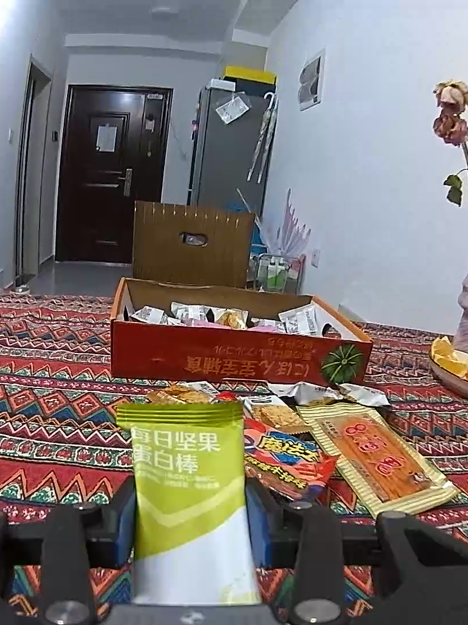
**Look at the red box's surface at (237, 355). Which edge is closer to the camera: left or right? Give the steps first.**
Normal (right, down, forward): [0.18, 0.33, -0.93]
Result: Left

